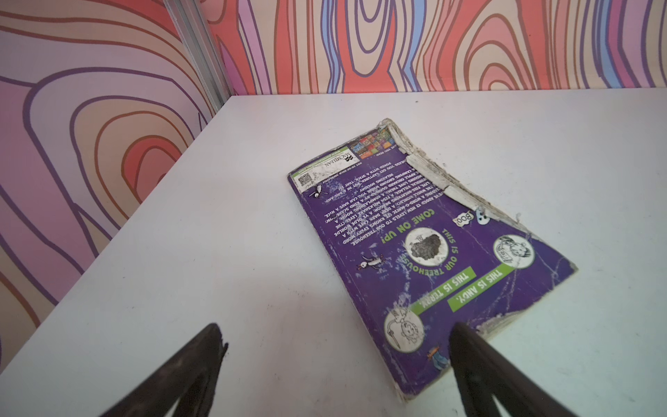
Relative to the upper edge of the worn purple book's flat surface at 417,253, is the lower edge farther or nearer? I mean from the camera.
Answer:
nearer
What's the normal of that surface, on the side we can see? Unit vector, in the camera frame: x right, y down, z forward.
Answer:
[-0.15, -0.60, -0.79]
